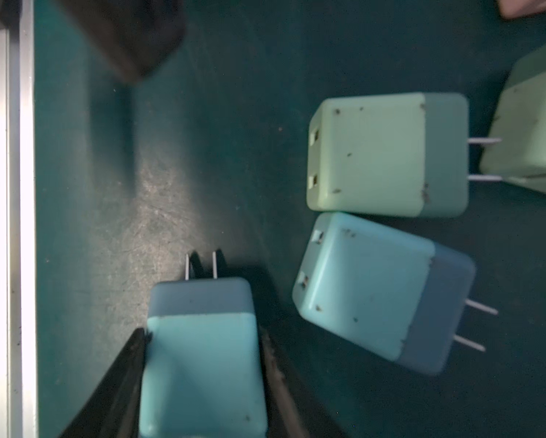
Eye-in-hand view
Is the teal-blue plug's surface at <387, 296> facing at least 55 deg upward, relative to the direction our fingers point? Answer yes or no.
No.
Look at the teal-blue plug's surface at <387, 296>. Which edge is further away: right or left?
Right.
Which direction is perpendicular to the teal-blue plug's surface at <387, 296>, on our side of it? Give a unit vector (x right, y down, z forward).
(0.09, -0.04, -0.99)
